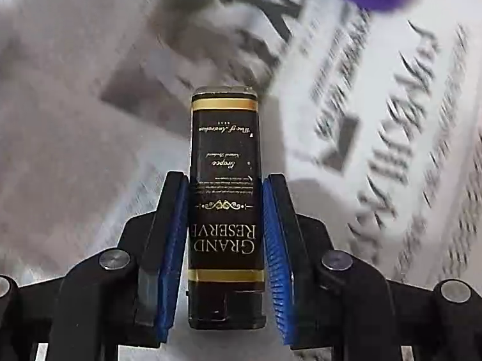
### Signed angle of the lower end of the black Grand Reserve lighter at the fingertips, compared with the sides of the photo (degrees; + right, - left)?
1

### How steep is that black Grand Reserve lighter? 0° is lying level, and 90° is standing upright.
1°

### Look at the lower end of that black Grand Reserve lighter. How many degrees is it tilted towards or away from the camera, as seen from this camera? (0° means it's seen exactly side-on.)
Towards by 9°

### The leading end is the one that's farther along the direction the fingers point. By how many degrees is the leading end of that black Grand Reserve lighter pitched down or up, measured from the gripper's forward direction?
Up by 49°

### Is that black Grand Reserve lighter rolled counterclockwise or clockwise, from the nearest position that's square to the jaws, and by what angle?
Counterclockwise by 2°

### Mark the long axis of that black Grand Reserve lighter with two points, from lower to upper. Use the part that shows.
(229, 329) and (224, 87)

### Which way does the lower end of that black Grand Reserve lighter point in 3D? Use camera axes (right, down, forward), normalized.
x=0.03, y=0.98, z=-0.21

